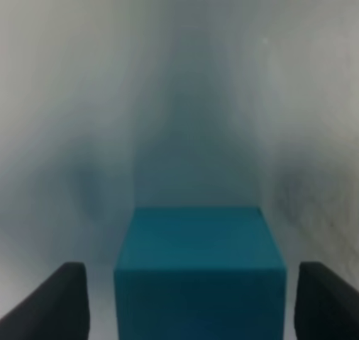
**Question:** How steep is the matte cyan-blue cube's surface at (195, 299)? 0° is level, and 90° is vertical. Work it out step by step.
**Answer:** Normal (right, down, forward): (-0.01, 0.24, -0.97)
Up: (-0.05, 0.26, -0.97)
Result: 2°

